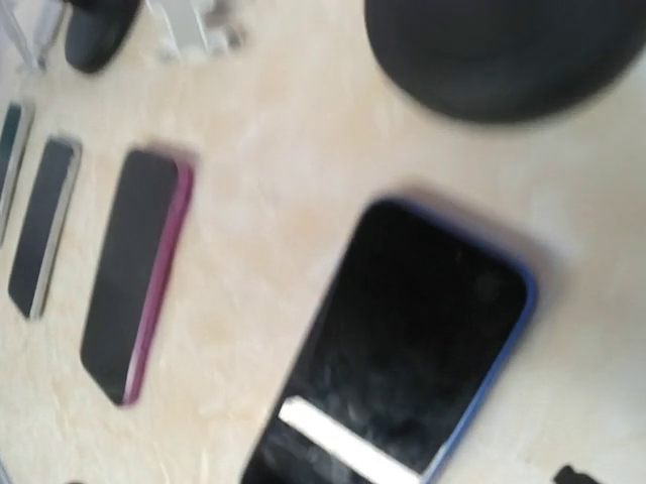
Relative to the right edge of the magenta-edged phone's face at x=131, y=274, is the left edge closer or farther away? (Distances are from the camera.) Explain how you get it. Normal (right, down, forward): [-0.64, -0.11, -0.76]
Result: Farther away
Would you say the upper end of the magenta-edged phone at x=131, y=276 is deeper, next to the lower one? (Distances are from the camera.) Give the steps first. Ends: upper x=164, y=154; lower x=103, y=402
Axis, lower to upper (right, down, forward): [0.30, -0.95, -0.12]
Result: No
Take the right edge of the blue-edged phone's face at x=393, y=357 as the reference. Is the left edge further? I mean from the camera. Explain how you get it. Normal (right, down, forward): [-0.64, -0.12, -0.76]
Result: Yes
